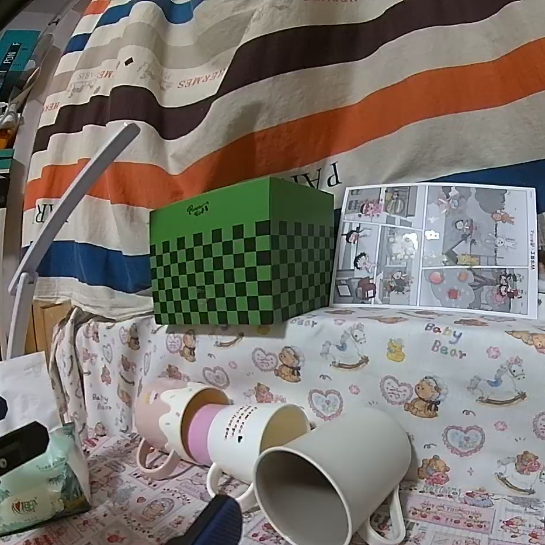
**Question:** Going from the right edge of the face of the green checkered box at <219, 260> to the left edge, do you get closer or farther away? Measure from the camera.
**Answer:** farther away

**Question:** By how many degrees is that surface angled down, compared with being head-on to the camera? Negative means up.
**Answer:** 4

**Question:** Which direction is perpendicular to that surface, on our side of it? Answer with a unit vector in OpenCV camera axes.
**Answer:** [-0.56, 0.07, -0.83]

